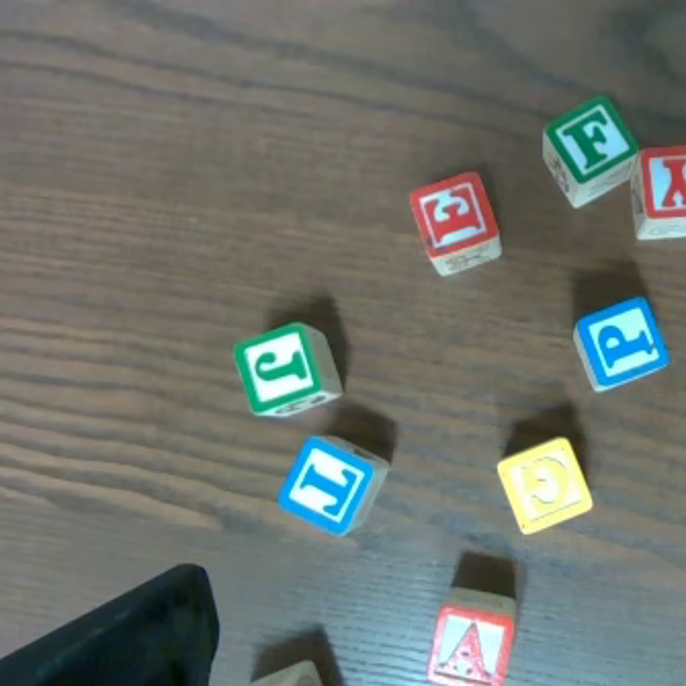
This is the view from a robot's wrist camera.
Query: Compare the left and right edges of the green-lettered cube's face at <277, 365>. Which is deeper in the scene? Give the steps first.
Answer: Normal (right, down, forward): [-0.30, -0.12, -0.95]
Result: The left edge
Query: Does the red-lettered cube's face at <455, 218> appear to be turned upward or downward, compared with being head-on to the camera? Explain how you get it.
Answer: Normal (right, down, forward): [-0.30, -0.12, -0.95]
Result: Upward
